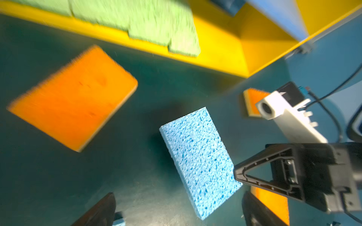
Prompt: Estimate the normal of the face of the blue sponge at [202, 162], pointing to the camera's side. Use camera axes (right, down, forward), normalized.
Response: (0.33, -0.35, -0.88)

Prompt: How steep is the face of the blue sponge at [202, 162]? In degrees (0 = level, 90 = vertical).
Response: 11°.

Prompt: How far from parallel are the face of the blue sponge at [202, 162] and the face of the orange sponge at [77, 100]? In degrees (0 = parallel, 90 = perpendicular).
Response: 11°.

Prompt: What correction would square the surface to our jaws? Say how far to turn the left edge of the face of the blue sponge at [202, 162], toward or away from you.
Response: Turn it away from me by 18°.

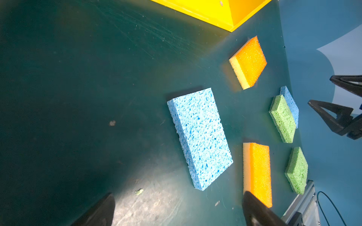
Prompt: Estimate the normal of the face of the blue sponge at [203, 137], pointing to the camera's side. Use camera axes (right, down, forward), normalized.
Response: (0.55, -0.16, -0.82)

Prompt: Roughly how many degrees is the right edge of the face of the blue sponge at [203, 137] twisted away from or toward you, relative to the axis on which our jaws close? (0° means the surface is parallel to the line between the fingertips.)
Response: Away from me by 32°.

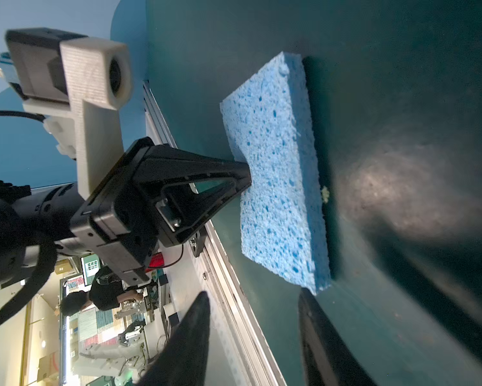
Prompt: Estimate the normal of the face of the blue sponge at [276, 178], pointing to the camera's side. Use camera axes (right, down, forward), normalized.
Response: (-0.85, 0.21, -0.48)

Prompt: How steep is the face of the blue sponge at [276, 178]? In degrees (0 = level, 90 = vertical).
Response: 1°.

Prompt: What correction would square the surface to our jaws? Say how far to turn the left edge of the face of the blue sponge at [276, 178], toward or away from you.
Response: Turn it toward me by 57°.

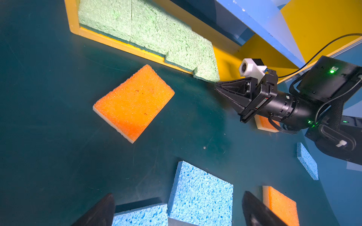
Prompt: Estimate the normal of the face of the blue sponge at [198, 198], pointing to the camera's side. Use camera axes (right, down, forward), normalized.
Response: (0.52, -0.36, -0.78)

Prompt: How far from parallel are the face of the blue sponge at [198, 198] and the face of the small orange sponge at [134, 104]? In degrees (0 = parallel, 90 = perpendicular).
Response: 0°.

